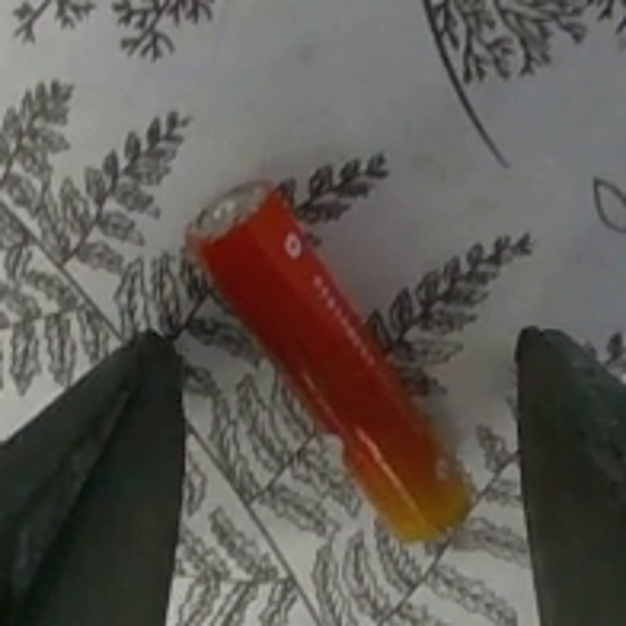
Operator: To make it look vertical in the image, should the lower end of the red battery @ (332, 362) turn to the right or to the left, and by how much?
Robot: Turn it to the left by 35°.
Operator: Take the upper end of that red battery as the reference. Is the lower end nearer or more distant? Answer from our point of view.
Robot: More distant.
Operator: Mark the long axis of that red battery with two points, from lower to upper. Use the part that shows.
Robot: (449, 530) and (219, 198)
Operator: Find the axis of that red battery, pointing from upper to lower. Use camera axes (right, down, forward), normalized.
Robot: x=0.53, y=0.76, z=0.39
